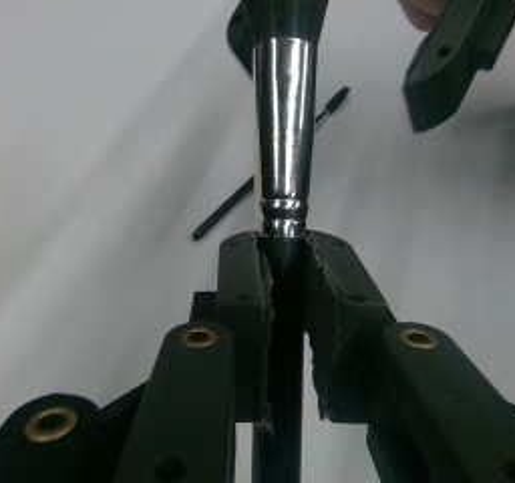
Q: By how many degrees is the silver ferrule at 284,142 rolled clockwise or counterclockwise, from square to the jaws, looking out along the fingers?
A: 2 deg clockwise.
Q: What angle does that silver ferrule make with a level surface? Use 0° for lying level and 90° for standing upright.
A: 34 deg.
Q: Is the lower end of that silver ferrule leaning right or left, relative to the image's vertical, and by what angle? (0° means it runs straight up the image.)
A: 2 deg left.
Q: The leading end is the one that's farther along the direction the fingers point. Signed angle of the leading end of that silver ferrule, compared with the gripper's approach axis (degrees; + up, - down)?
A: 72
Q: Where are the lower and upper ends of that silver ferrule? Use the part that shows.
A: 281,236 and 287,39
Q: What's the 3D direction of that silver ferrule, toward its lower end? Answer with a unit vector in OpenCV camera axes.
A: x=-0.03, y=1.00, z=0.00
